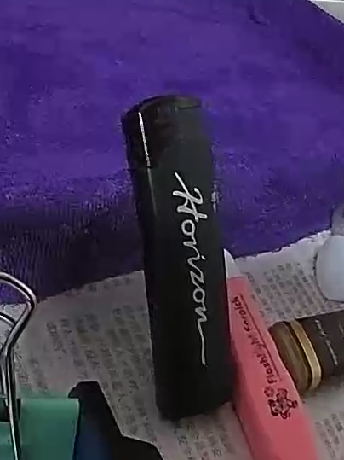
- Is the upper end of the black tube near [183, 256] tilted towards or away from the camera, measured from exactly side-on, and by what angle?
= towards by 7 degrees
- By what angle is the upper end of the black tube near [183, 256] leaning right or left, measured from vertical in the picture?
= left by 7 degrees
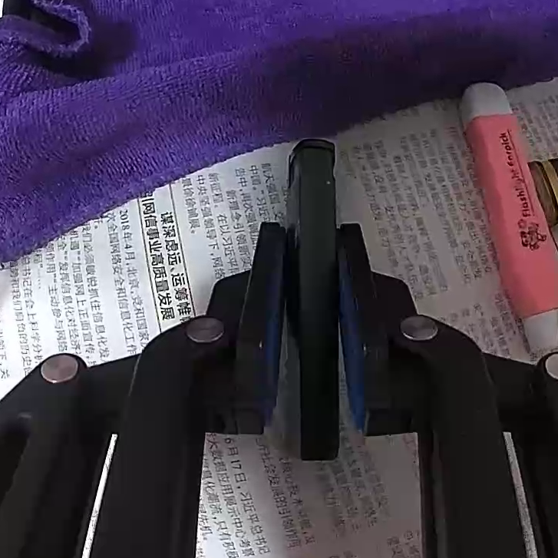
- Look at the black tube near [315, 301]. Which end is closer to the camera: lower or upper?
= lower
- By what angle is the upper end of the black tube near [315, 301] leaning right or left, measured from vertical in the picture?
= left by 2 degrees
